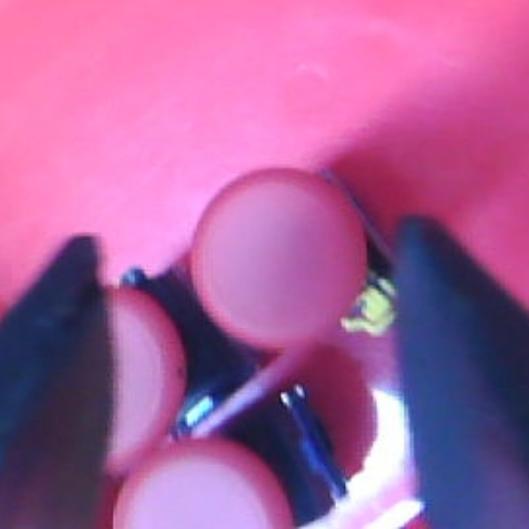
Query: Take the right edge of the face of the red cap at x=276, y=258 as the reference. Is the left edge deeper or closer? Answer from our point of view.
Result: Deeper
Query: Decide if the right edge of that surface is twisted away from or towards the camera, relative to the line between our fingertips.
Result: Towards
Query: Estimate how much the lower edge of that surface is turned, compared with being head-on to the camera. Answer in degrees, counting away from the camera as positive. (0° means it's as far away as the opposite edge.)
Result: 1
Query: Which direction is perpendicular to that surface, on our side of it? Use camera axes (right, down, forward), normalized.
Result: (-0.18, 0.03, -0.98)
